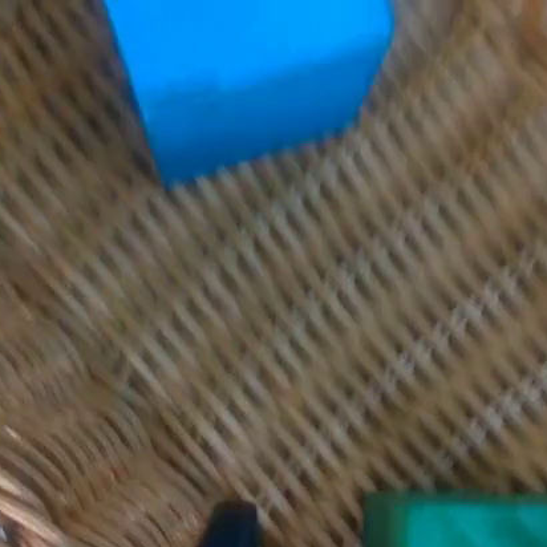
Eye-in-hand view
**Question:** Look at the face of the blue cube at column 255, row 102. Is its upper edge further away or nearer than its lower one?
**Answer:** nearer

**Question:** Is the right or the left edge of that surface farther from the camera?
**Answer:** right

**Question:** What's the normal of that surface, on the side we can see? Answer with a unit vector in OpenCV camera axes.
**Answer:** (0.29, 0.94, -0.16)

